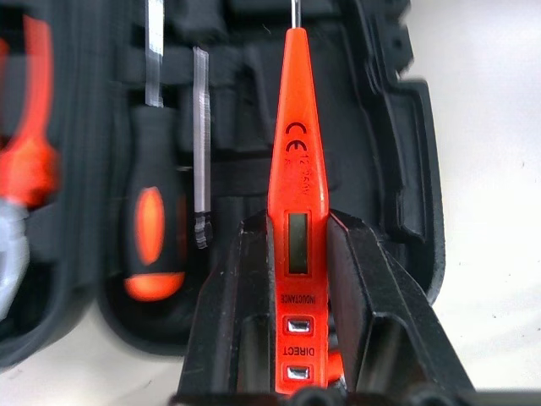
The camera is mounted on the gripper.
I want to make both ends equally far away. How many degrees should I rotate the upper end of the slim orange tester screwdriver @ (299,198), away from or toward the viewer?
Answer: turn it toward the viewer by 2 degrees
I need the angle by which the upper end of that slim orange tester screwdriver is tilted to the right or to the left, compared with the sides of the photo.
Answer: left by 2 degrees
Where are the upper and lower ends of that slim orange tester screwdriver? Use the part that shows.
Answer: (292,0) and (305,394)
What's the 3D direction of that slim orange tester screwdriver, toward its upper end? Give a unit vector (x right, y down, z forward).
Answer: x=-0.03, y=-1.00, z=0.02
